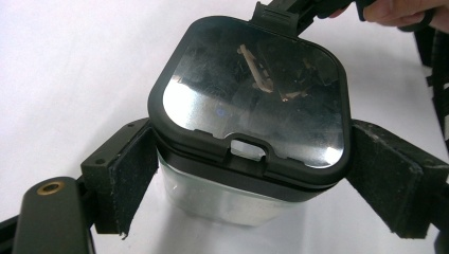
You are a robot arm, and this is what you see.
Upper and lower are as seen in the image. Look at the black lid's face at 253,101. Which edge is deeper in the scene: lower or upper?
Upper
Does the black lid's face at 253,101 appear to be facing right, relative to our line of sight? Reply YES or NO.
YES
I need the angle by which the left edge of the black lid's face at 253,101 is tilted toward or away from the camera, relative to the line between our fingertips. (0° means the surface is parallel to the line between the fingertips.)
7° toward
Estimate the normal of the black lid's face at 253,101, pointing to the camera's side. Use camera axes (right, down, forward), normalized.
x=0.12, y=-0.47, z=-0.87
